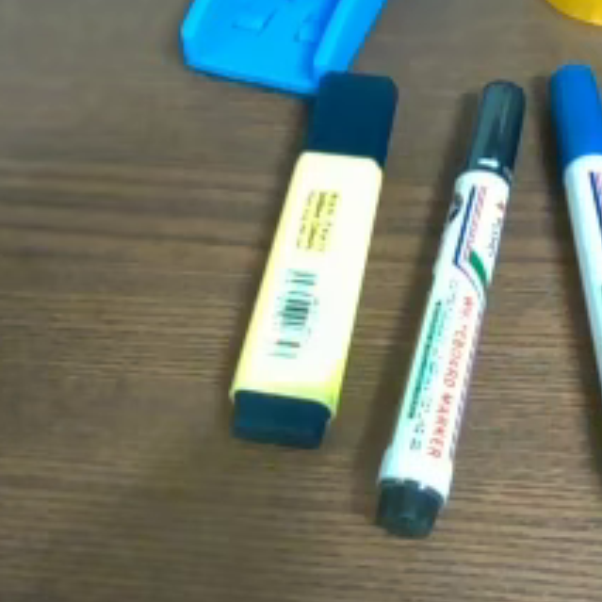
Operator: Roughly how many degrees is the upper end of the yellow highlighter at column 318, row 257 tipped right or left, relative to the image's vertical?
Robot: 14 degrees right
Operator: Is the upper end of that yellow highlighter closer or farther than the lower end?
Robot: farther
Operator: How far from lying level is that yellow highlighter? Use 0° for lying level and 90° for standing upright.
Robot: 0 degrees
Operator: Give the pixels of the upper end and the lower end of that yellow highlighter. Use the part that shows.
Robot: column 363, row 72 and column 272, row 445
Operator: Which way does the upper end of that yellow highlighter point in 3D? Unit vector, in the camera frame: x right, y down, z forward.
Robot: (0.21, -0.83, 0.52)
